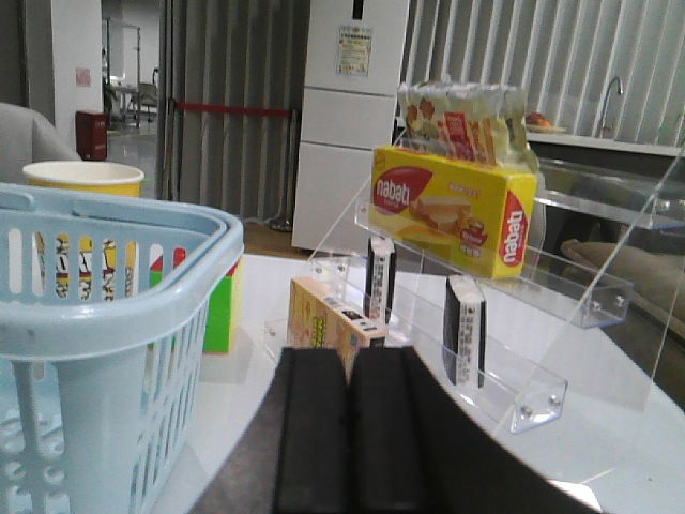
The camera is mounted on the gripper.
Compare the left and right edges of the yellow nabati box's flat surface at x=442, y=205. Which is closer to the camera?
the right edge
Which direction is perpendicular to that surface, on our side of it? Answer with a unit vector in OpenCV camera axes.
[-0.85, 0.09, -0.53]
